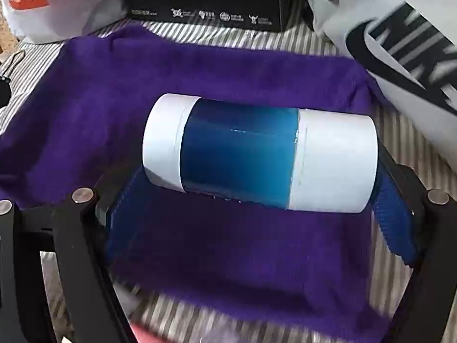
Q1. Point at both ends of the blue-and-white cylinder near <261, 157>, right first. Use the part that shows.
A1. <379, 170> and <144, 133>

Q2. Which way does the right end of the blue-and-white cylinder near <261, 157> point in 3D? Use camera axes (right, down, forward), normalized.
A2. [0.97, 0.18, -0.14]

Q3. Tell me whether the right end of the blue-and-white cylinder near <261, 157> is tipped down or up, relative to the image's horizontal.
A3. Down.

